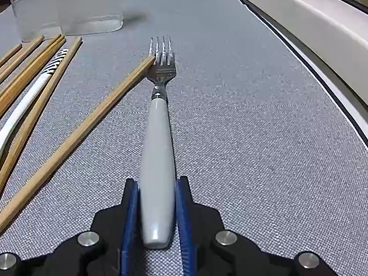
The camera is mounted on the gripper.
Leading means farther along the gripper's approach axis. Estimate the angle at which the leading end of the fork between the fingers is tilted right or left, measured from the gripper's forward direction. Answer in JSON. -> {"direction": "right", "degrees": 2}
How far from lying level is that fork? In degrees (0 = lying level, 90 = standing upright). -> 4°.
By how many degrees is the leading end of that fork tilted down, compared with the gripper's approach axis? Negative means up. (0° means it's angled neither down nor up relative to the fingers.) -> -21
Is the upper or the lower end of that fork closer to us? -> Lower.
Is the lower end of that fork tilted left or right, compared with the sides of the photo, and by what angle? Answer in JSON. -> {"direction": "left", "degrees": 2}
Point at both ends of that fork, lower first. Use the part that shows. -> (155,248) and (161,37)
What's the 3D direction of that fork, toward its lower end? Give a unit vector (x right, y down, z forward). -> [0.05, 0.63, -0.77]
